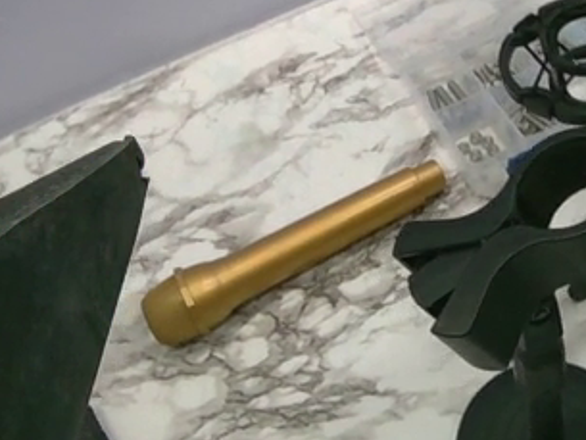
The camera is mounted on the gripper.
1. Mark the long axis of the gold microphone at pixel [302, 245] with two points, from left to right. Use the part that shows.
[149, 326] and [442, 169]
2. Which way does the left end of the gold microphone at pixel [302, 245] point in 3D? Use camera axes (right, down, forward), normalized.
[-0.89, 0.45, -0.11]
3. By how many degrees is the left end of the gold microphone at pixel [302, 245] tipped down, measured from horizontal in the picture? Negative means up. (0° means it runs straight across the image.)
28
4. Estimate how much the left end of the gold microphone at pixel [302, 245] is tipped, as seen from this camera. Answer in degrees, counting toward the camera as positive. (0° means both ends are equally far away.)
7
